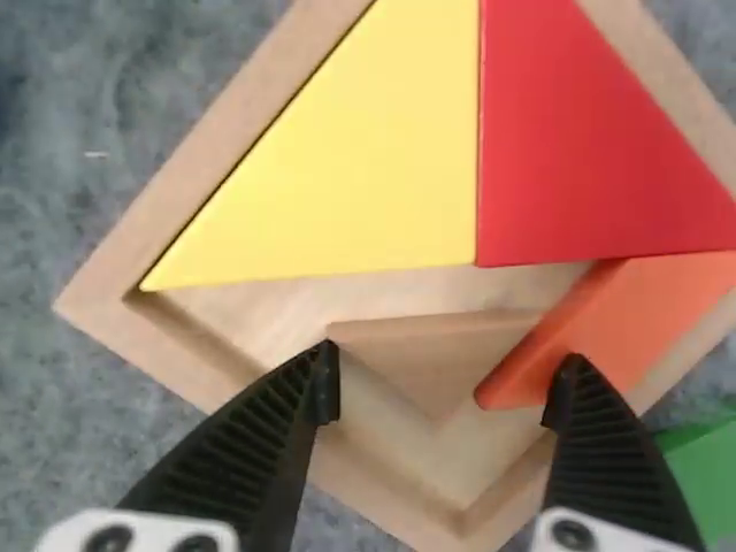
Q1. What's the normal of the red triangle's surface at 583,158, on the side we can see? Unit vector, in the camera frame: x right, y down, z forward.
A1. (0.12, 0.25, -0.96)

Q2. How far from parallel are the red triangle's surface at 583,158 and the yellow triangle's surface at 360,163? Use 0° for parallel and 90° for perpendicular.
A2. 1 degree.

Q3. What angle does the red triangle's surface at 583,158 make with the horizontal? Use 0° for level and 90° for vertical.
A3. 1 degree.

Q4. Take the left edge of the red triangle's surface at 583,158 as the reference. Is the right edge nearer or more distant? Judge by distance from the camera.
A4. More distant.

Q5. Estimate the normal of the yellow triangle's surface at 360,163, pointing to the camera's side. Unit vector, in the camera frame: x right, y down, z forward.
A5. (0.12, 0.25, -0.96)

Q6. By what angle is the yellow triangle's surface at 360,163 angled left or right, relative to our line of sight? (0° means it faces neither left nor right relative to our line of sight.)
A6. 6 degrees right.

